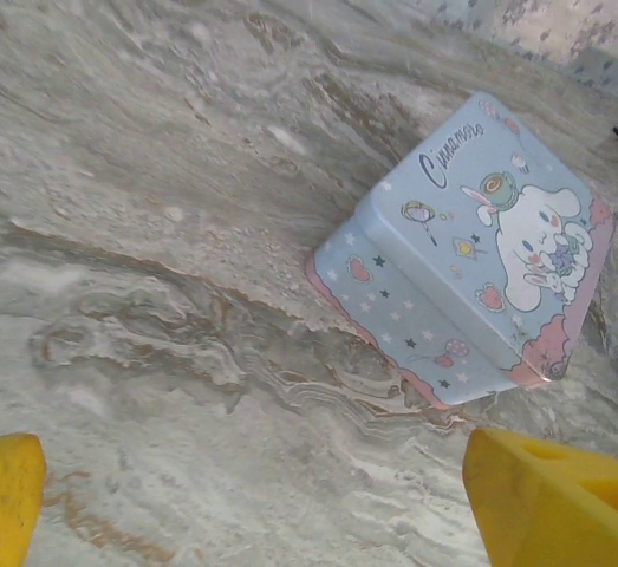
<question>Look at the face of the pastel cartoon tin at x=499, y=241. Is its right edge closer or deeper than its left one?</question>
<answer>Deeper</answer>
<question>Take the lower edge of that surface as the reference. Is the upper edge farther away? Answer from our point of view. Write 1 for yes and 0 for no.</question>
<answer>1</answer>
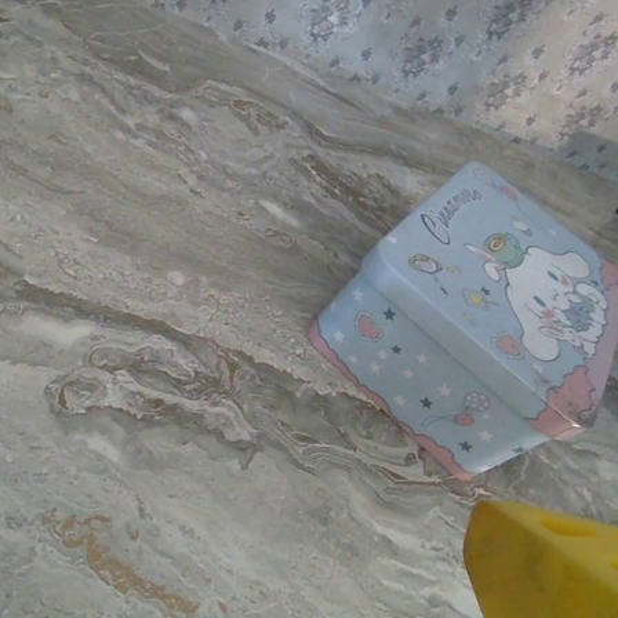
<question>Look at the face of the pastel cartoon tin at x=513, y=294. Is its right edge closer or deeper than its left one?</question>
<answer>Deeper</answer>
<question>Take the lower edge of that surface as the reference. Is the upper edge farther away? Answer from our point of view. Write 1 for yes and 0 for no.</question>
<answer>1</answer>
